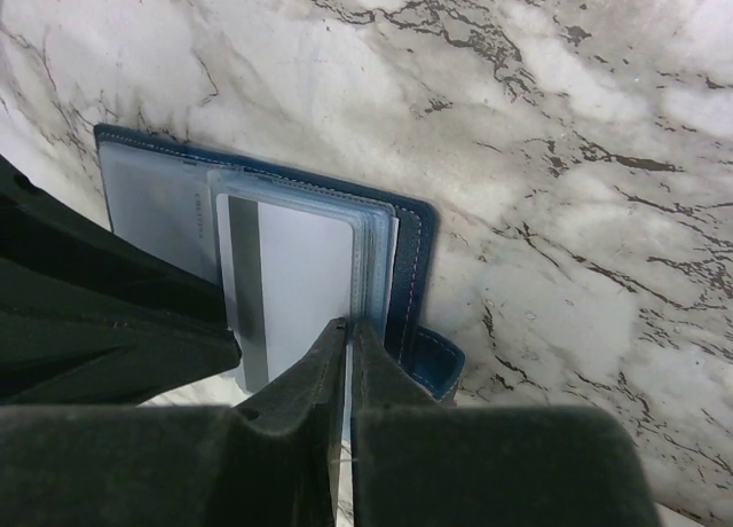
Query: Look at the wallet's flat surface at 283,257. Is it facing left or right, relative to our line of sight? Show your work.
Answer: Normal (right, down, forward): x=-0.50, y=0.32, z=-0.80
Result: left
